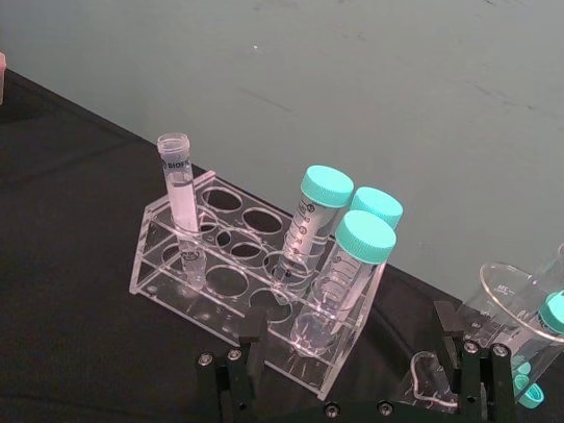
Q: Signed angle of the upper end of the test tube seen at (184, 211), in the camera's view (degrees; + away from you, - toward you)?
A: -32
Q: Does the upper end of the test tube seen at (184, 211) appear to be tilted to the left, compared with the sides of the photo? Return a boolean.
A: true
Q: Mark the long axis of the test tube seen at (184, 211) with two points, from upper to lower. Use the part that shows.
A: (171, 133) and (198, 289)
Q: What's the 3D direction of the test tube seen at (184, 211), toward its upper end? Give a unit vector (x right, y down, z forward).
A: x=-0.04, y=-0.84, z=-0.53
